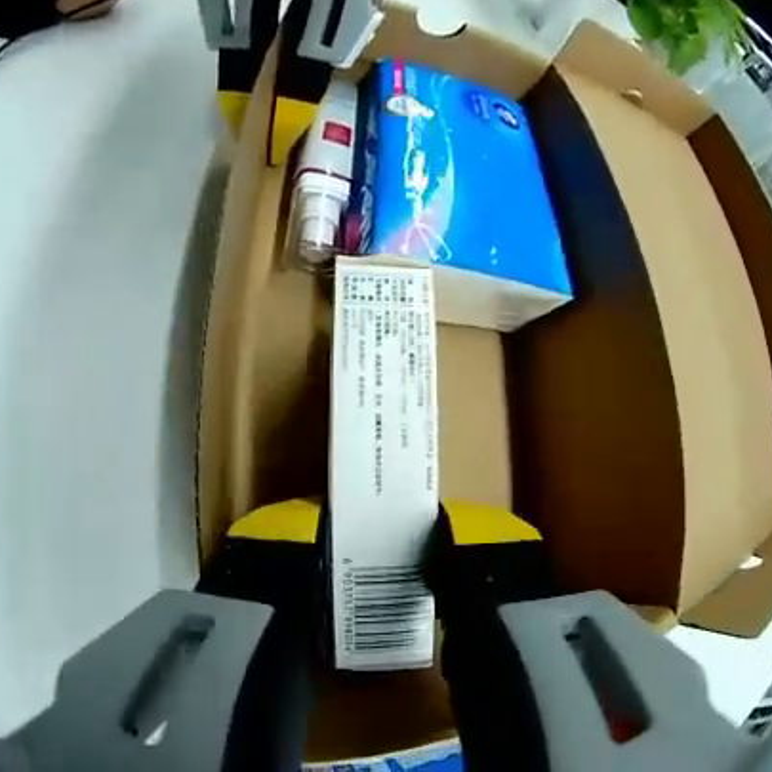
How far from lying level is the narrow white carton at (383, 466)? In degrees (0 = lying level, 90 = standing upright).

7 degrees

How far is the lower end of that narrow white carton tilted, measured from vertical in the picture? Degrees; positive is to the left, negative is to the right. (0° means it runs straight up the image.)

1

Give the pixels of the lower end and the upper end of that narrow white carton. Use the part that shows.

(376, 670) and (386, 257)

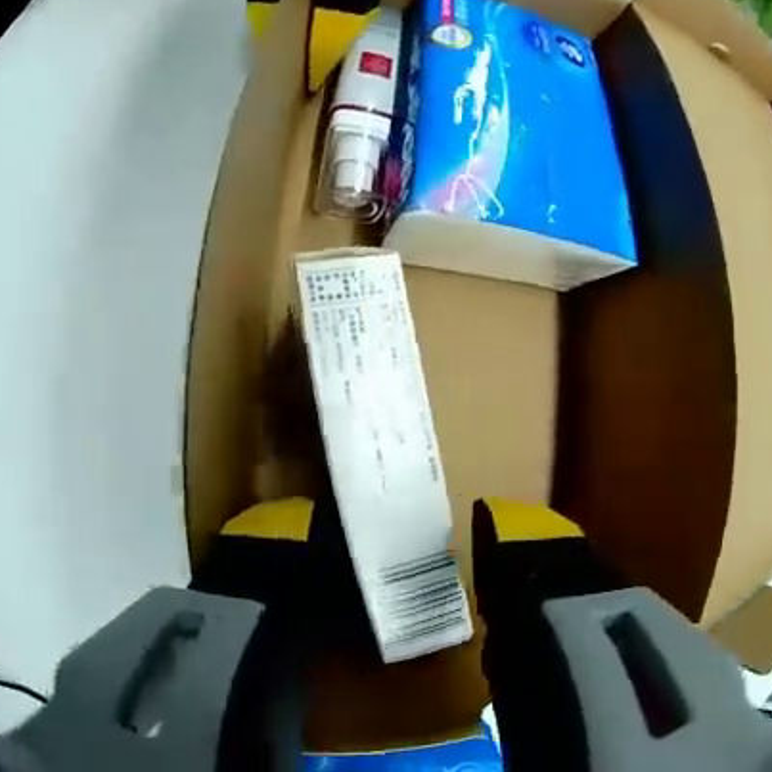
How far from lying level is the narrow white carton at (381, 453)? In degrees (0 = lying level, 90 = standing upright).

4 degrees

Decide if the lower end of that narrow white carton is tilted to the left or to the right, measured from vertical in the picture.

right

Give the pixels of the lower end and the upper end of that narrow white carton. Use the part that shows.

(426, 655) and (341, 246)

